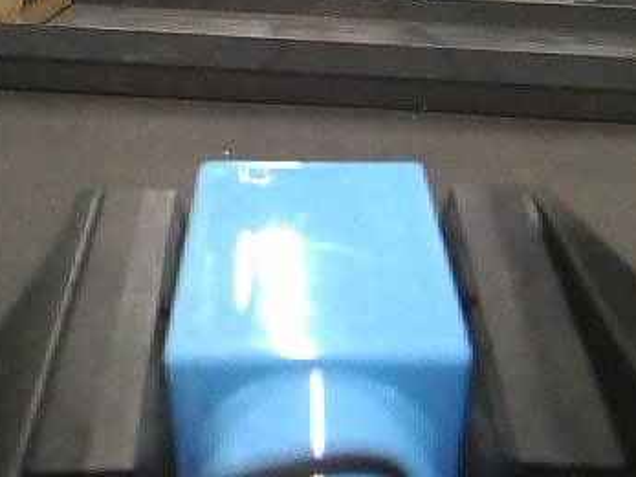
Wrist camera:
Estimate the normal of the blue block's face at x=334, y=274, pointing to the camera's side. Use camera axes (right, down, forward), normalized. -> x=0.02, y=-0.77, z=-0.63
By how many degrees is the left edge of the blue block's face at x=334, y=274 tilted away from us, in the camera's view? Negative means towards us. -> -3
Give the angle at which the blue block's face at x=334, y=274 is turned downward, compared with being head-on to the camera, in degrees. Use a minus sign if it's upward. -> -49
